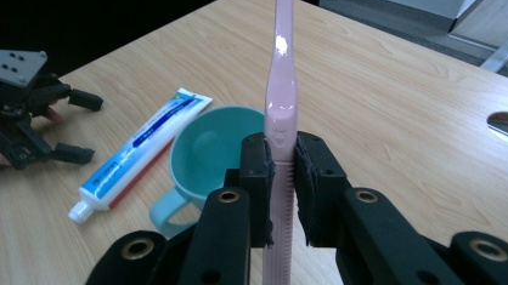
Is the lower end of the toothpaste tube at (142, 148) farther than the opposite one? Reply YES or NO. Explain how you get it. Ends: lower (73, 220); upper (200, 89)
Axis, upper to lower (right, down, forward): (-0.46, 0.70, -0.55)
Result: NO
